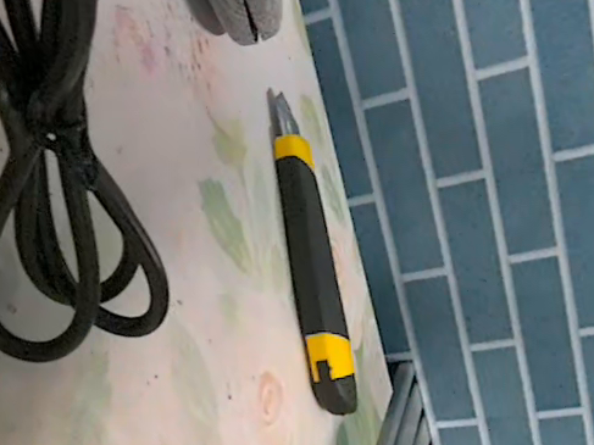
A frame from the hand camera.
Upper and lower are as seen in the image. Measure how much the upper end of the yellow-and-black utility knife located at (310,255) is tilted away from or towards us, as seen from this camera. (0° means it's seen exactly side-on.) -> Away by 4 deg.
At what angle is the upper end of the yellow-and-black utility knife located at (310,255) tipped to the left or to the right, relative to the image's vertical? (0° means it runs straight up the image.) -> Left by 10 deg.
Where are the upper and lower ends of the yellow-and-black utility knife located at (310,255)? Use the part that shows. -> (280,89) and (338,415)
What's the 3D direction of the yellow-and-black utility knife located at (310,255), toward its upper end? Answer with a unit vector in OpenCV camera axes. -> (-0.19, -0.98, 0.11)
